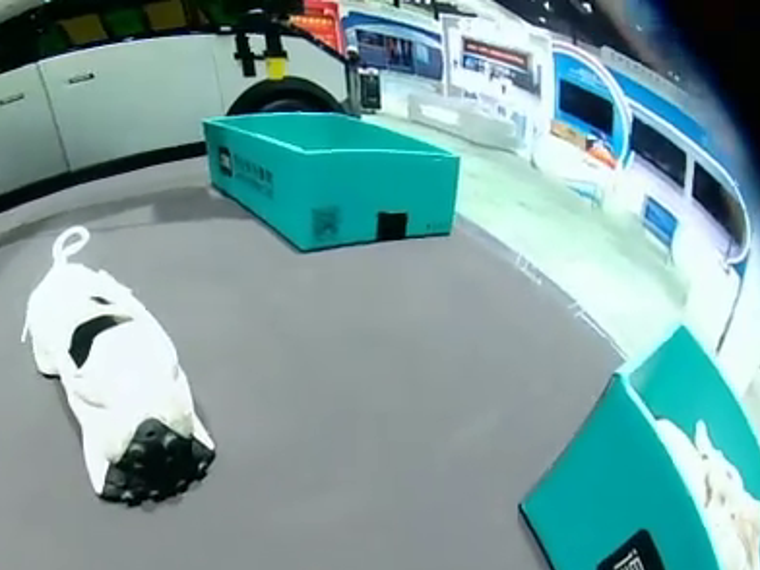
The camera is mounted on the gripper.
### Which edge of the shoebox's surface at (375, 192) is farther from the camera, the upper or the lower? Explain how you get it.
Normal (right, down, forward): [0.59, 0.48, -0.65]
Result: The lower edge.

